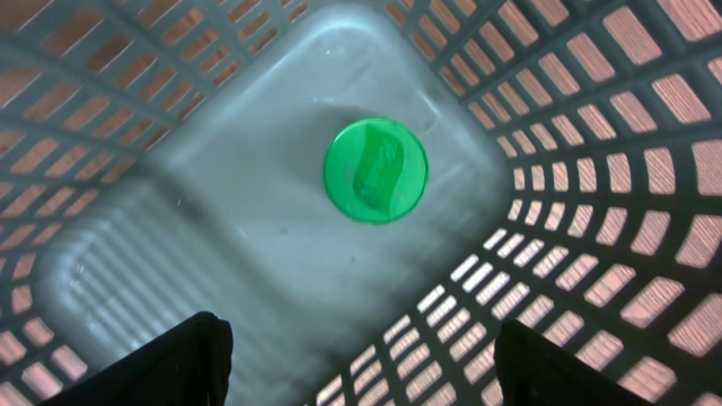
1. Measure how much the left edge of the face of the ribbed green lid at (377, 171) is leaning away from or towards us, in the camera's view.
3 deg towards
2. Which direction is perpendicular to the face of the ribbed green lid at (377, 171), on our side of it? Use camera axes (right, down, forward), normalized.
[0.00, 0.06, -1.00]
